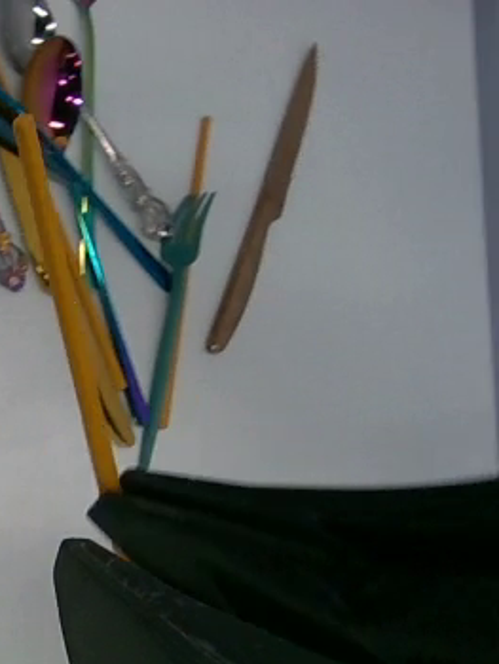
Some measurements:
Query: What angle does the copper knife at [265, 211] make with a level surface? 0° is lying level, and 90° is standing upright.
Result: 1°
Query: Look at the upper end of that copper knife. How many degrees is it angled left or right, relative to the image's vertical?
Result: right by 19°
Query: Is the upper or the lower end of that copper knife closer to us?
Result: the lower end
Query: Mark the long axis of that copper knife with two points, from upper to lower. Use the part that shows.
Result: [321, 45] and [217, 354]
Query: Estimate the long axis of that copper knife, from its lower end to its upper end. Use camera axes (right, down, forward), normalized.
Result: [0.24, -0.87, 0.43]
